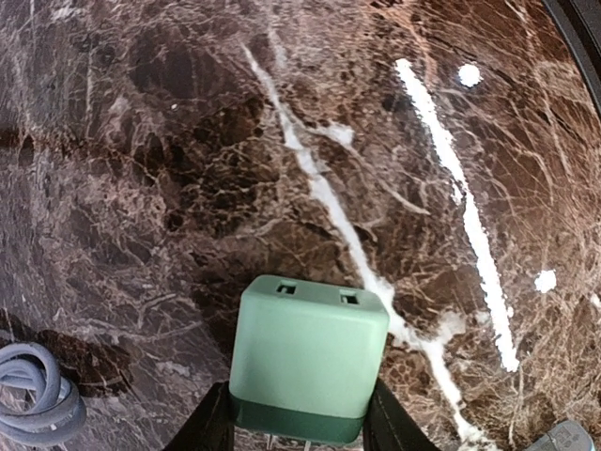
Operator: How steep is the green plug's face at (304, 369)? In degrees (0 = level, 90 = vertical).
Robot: 6 deg
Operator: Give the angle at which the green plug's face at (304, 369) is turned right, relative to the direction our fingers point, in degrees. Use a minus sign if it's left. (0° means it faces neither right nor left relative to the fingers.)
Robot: -6
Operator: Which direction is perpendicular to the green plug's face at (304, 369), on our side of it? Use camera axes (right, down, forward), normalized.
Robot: x=-0.09, y=0.00, z=-1.00
